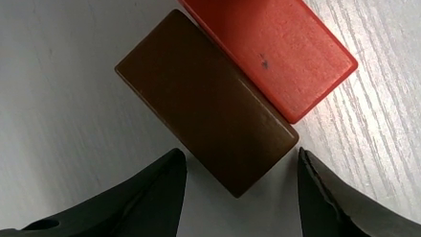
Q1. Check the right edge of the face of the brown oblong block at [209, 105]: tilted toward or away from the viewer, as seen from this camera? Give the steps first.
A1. Normal (right, down, forward): x=-0.15, y=0.03, z=-0.99
Result: toward

